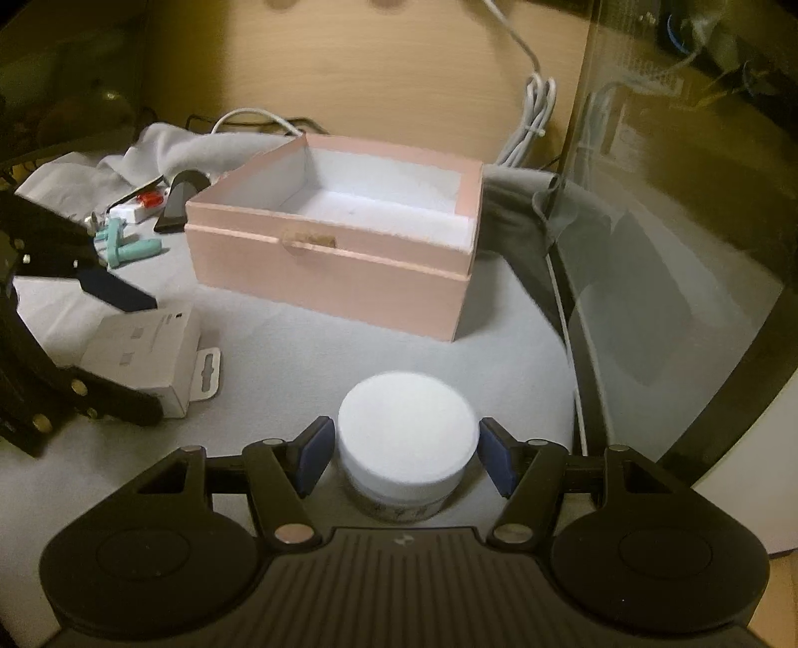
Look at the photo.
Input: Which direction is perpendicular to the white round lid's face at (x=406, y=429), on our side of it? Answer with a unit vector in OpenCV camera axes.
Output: x=0.08, y=-0.75, z=-0.65
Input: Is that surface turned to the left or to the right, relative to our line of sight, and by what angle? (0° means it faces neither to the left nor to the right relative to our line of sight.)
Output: right by 6°
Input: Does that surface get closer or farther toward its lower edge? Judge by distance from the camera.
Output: closer
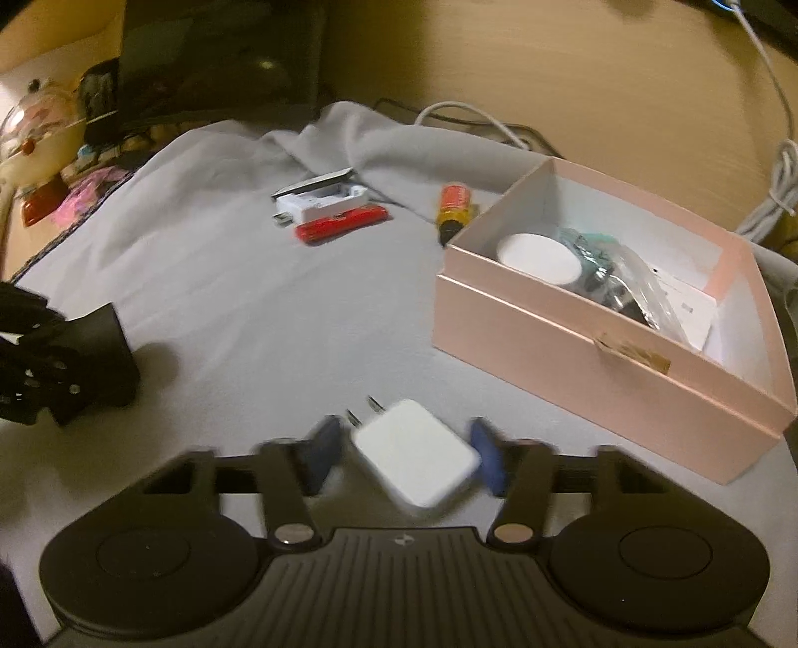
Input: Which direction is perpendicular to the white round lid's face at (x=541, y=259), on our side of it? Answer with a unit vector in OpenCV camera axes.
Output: x=0.01, y=-0.68, z=-0.73
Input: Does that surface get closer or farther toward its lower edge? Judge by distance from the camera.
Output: closer
